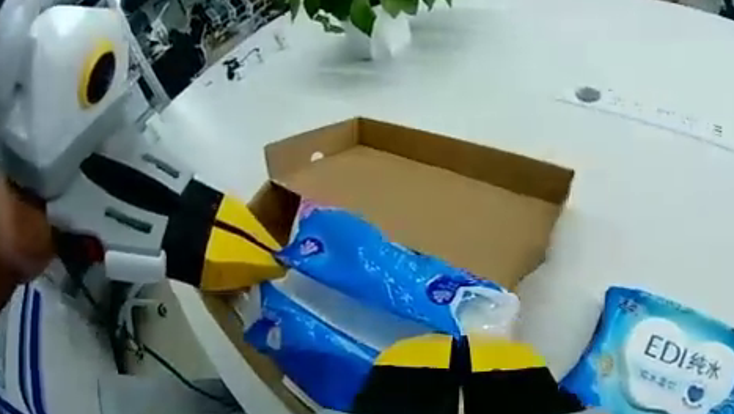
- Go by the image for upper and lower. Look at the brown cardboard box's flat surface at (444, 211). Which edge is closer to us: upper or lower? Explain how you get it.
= Normal (right, down, forward): x=-0.05, y=-0.88, z=-0.48
Result: lower
